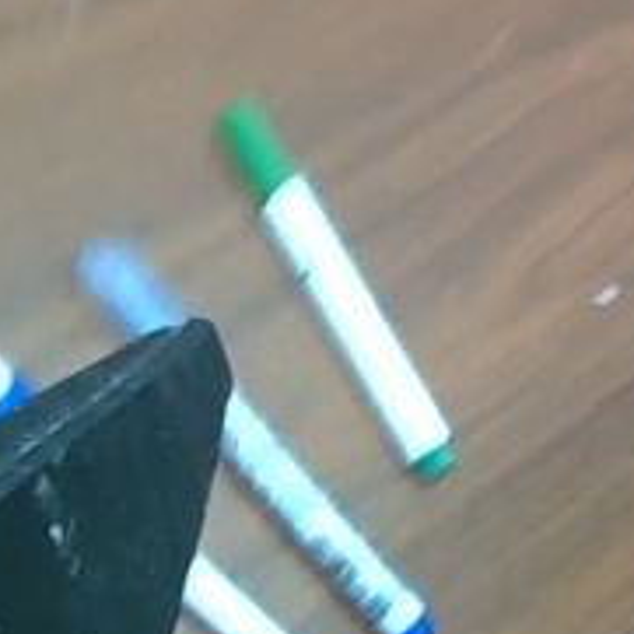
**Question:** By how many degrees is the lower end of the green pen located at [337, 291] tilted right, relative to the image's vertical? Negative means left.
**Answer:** 30

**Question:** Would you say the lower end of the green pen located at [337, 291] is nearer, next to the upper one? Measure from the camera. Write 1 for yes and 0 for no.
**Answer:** 1

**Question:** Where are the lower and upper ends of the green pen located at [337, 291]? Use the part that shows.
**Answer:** [445, 474] and [230, 106]

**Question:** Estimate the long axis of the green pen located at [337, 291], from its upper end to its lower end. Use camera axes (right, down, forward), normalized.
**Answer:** [0.49, 0.84, -0.23]

